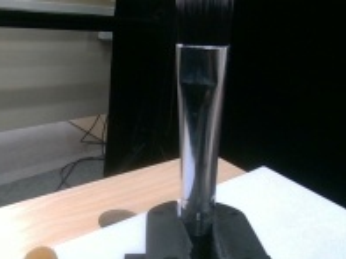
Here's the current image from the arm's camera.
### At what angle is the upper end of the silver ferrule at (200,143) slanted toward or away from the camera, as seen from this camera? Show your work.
Ends: upper (201,44); lower (199,235)
Axis, lower to upper (right, down, forward): (-0.03, -0.95, -0.32)
Result: 22 degrees toward the camera

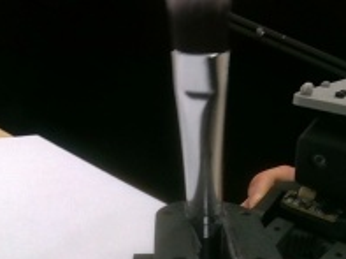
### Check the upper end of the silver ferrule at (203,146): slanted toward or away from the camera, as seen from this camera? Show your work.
Ends: upper (201,50); lower (205,237)
Axis, lower to upper (right, down, forward): (-0.07, -0.86, -0.51)
Result: toward the camera

